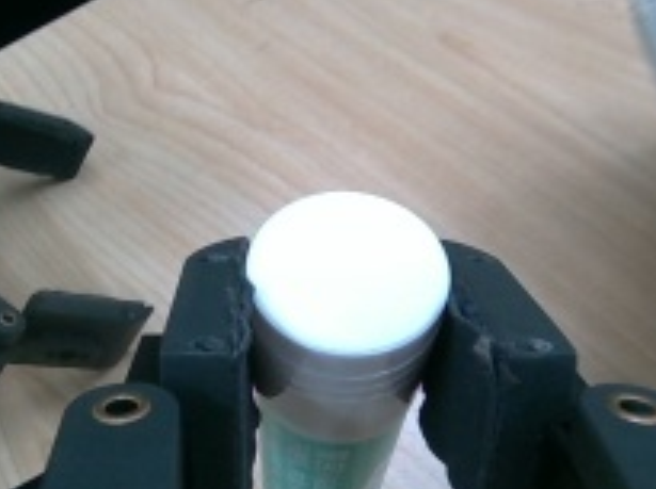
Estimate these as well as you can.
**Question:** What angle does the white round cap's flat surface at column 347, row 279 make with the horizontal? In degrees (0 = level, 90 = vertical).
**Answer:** 7°

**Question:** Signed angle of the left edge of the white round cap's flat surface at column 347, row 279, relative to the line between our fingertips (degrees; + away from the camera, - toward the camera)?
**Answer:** 3

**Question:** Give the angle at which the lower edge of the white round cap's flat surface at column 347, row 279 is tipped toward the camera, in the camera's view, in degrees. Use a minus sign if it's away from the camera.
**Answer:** 37

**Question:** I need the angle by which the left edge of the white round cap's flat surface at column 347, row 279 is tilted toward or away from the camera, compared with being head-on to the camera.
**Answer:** toward the camera by 2°

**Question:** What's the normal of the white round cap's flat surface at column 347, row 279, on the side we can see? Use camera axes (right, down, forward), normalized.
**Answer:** [0.00, -0.64, -0.77]

